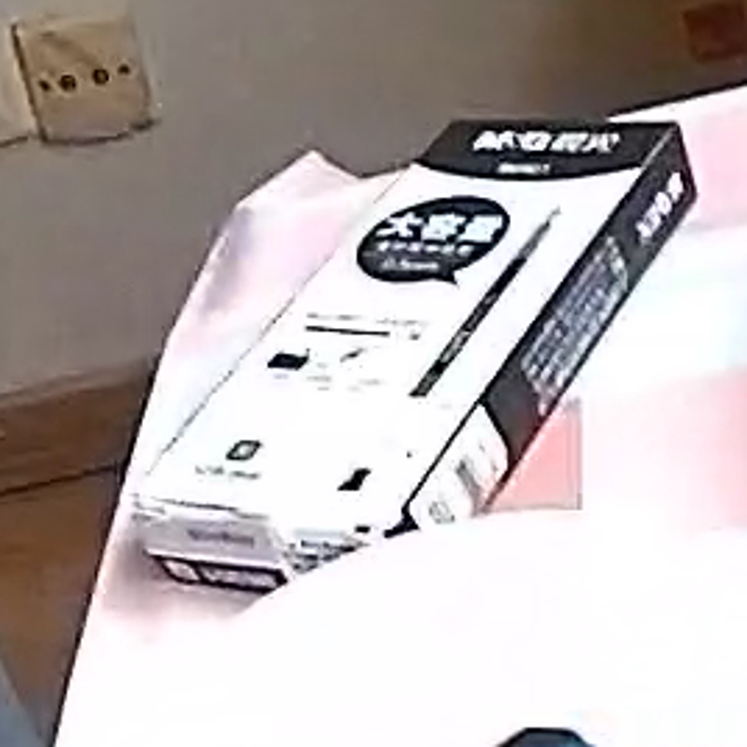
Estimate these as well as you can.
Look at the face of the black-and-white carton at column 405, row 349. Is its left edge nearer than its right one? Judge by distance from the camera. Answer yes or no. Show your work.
Normal (right, down, forward): x=-0.27, y=-0.81, z=-0.52
Result: No.

